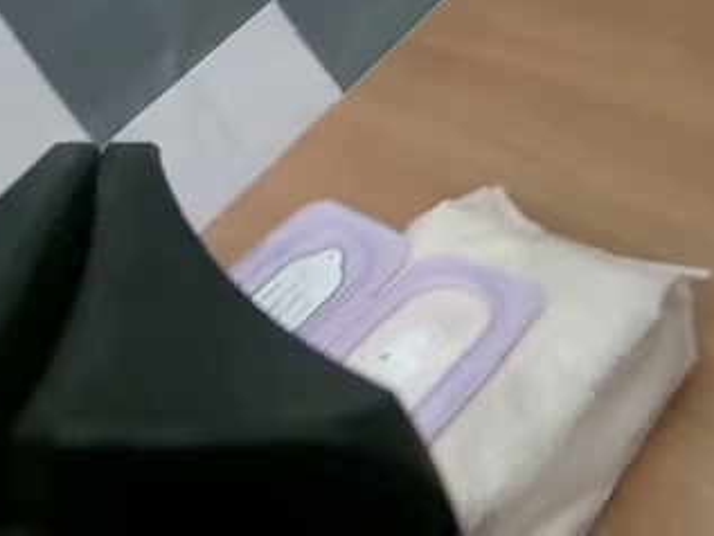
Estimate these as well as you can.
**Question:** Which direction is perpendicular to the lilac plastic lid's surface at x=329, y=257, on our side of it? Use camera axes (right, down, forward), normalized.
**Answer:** [-0.23, -0.67, -0.70]

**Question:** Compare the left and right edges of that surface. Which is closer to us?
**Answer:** The right edge.

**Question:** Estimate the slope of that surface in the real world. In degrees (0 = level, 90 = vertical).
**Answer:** 6 degrees.

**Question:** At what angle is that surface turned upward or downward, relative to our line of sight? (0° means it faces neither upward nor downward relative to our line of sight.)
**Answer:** 44 degrees upward.

